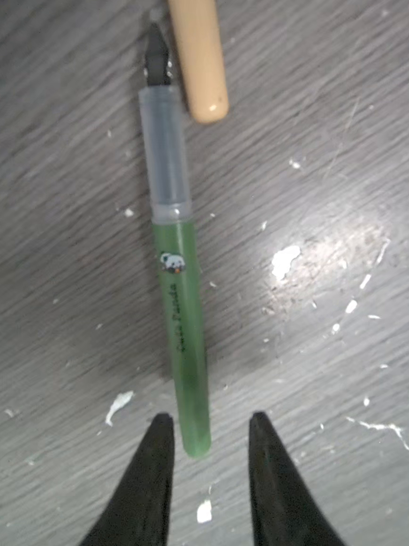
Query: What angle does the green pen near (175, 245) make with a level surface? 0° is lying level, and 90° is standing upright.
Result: 3 degrees.
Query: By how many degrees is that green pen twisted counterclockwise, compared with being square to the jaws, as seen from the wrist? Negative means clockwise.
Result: 5
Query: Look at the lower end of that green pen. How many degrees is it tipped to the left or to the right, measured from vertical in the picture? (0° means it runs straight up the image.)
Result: 6 degrees right.
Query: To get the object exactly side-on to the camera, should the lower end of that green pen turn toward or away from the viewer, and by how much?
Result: Turn it 19 degrees toward the viewer.
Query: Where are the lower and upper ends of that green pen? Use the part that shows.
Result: (198, 457) and (151, 23)
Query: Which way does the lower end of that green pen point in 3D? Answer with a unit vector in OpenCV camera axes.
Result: x=0.09, y=0.94, z=0.32
